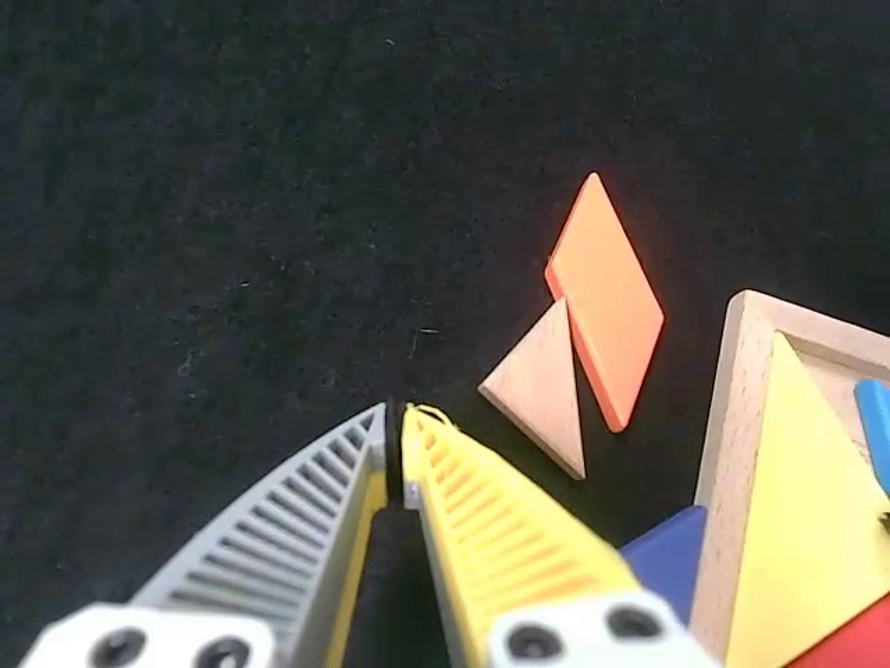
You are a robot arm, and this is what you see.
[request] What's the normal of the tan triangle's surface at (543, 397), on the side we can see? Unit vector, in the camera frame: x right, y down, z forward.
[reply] x=0.22, y=-0.24, z=-0.95
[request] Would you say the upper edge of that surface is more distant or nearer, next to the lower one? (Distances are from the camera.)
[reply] more distant
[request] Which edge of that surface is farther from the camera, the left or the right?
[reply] the right edge
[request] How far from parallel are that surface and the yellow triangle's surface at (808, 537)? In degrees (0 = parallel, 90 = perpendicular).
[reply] 5 degrees
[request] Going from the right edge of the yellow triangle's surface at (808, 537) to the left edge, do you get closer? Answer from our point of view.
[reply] yes
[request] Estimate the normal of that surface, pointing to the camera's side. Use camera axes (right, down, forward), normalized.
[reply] x=0.16, y=-0.31, z=-0.94
